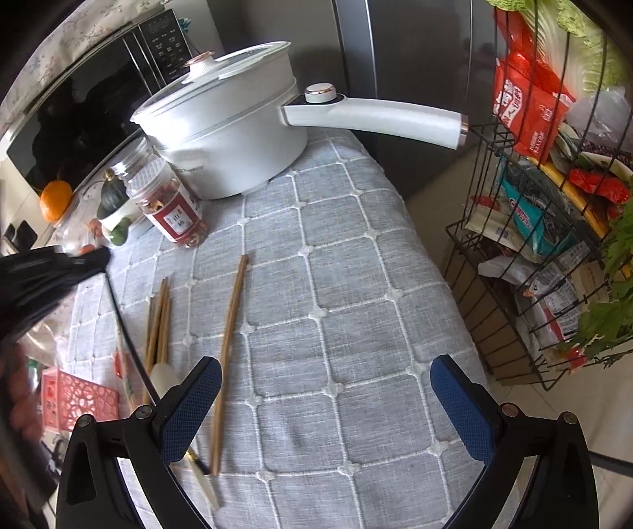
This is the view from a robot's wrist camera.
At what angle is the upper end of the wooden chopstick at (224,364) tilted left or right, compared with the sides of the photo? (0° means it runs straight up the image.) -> 7° right
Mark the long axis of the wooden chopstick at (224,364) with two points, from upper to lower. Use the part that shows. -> (245,254) and (216,475)
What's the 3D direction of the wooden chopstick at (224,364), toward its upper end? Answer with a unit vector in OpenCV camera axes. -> x=0.07, y=-0.86, z=0.50
